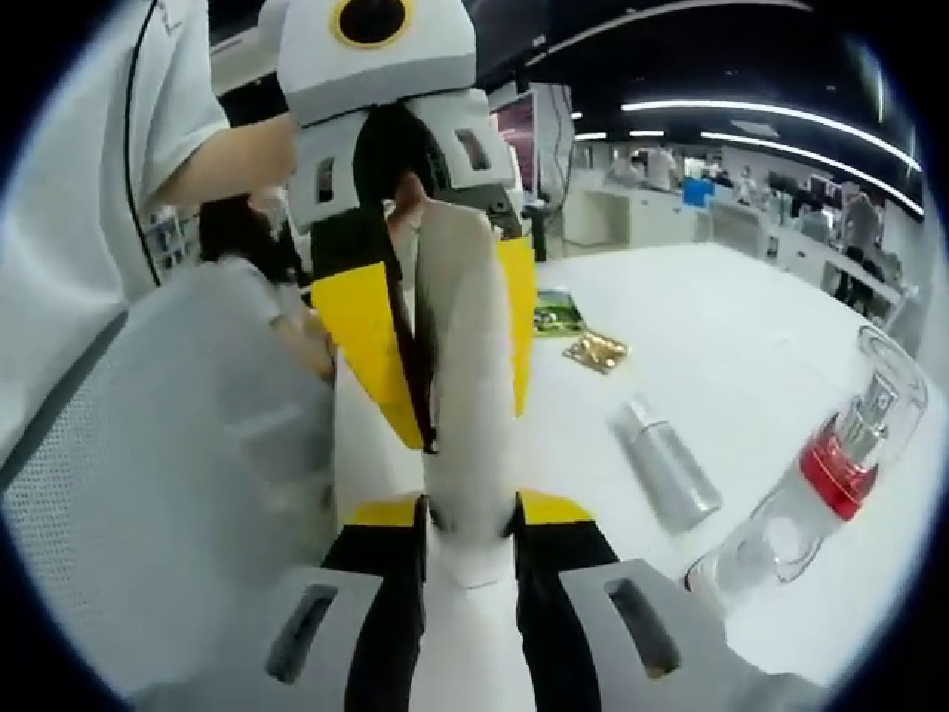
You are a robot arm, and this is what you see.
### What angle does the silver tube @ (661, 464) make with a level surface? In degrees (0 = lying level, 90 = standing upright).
2 deg.

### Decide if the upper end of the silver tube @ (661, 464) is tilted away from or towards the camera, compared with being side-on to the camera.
Away.

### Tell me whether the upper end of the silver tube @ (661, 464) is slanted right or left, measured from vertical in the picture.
Left.

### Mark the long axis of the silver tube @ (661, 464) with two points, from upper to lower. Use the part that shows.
(621, 405) and (698, 524)

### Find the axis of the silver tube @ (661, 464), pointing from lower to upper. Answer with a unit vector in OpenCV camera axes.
(-0.11, -0.50, 0.86)

